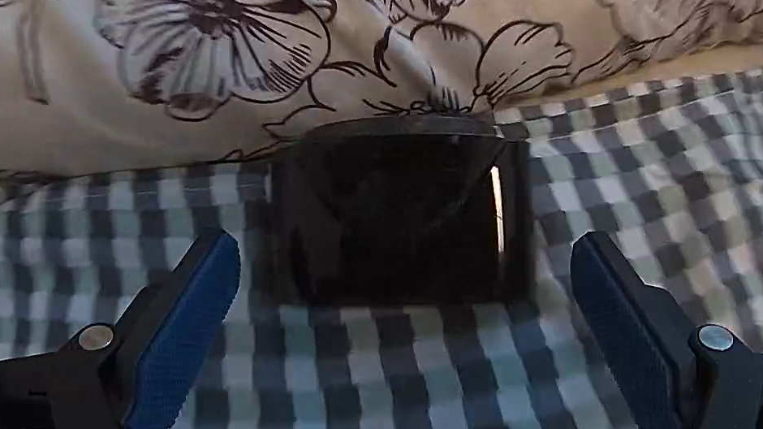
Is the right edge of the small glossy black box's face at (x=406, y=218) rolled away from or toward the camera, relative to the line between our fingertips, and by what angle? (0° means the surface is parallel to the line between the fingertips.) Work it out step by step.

Normal (right, down, forward): x=-0.10, y=0.15, z=-0.98
Line between the fingertips: x=1.00, y=0.01, z=-0.03
Result: 4 degrees toward the camera

